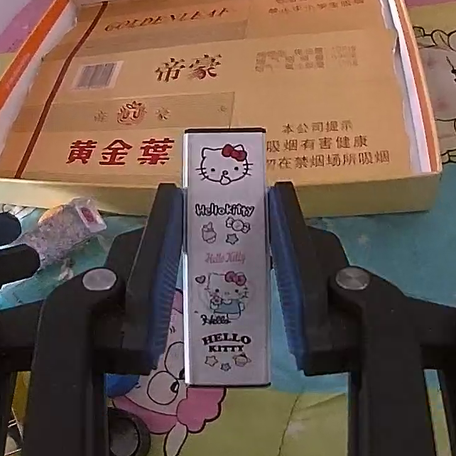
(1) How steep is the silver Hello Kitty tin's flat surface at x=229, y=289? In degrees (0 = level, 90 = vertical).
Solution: 25 deg.
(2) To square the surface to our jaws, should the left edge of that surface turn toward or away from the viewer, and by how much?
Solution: Turn it 2 deg toward the viewer.
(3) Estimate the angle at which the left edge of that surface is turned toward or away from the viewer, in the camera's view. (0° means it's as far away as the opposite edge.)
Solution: 2 deg away.
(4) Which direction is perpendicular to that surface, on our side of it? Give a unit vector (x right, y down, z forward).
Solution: [-0.03, -0.11, -0.99]
